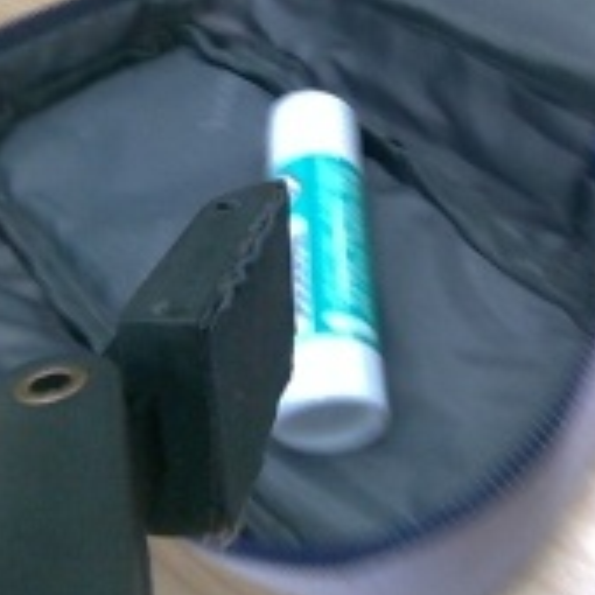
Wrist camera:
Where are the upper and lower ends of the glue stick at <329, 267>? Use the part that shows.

<314, 91> and <346, 450>

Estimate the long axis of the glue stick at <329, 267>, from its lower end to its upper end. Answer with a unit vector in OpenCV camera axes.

(-0.05, -0.82, 0.56)

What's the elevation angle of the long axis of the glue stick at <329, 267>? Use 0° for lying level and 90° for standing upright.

1°.

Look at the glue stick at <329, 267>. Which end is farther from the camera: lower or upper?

Upper.

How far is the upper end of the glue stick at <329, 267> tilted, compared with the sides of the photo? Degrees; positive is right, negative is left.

-5

